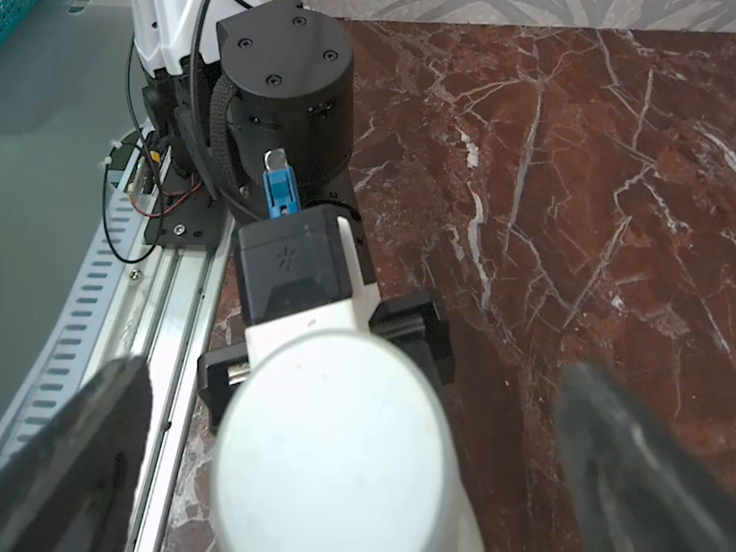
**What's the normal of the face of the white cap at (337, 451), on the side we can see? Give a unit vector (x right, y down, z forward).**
[-0.07, -0.44, -0.89]

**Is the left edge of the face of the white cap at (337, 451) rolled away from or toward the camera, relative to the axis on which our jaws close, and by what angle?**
Away from the camera by 5 deg.

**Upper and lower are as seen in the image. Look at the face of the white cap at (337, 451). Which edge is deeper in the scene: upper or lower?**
The upper edge.

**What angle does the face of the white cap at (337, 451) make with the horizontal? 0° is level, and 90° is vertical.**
6 deg.

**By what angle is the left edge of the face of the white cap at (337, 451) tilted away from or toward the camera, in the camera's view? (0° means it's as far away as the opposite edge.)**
Away from the camera by 6 deg.

